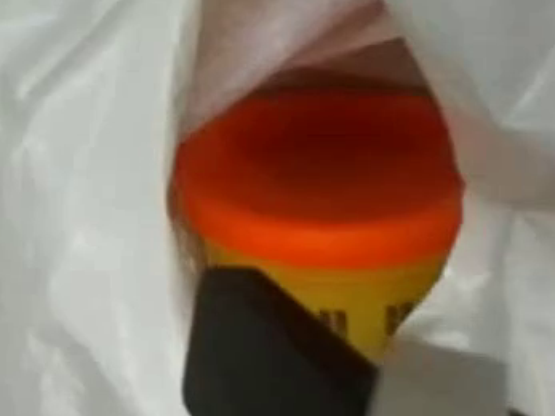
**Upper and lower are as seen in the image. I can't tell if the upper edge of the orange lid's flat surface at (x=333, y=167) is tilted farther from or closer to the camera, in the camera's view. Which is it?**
Farther

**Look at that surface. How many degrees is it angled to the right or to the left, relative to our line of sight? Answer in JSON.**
{"direction": "left", "degrees": 2}

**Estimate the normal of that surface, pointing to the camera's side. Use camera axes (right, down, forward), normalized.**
x=-0.04, y=-0.80, z=-0.60

